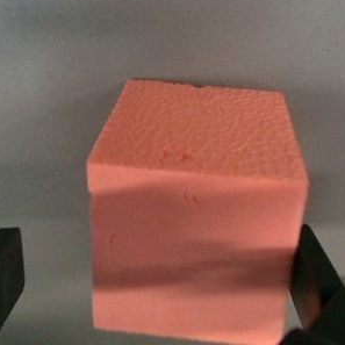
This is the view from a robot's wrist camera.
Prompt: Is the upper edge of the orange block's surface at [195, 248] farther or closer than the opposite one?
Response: closer

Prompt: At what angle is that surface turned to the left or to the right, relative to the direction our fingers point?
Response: 5° left

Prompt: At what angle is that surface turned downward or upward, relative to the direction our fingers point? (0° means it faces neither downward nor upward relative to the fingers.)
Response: 12° down

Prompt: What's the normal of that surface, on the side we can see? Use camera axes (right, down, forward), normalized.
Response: x=-0.10, y=0.53, z=-0.84

